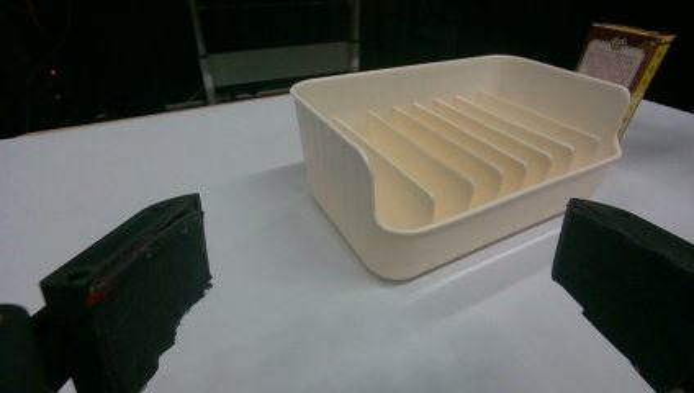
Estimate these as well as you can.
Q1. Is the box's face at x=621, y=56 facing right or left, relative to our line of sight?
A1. Left.

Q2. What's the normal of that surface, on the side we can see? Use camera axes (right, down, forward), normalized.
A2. [-0.86, 0.17, -0.49]

